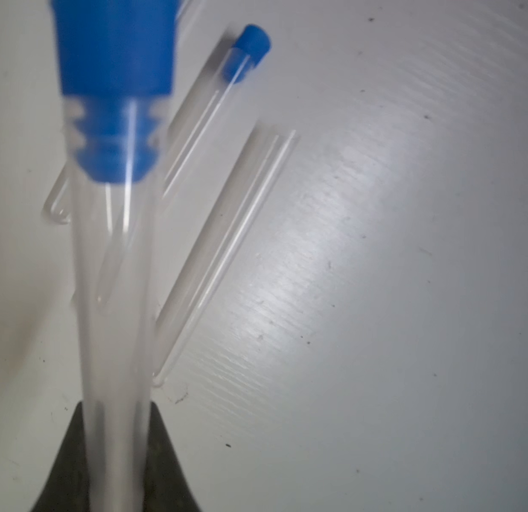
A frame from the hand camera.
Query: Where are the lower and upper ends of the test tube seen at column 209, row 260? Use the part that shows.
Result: column 148, row 380 and column 278, row 125
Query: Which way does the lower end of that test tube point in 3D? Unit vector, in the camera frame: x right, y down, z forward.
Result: (-0.46, 0.89, -0.04)
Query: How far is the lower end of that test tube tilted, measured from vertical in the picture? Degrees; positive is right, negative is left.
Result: -27
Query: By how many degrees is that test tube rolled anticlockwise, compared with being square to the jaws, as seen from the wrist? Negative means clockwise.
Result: -27
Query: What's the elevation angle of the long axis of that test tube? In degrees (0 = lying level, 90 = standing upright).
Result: 0°.
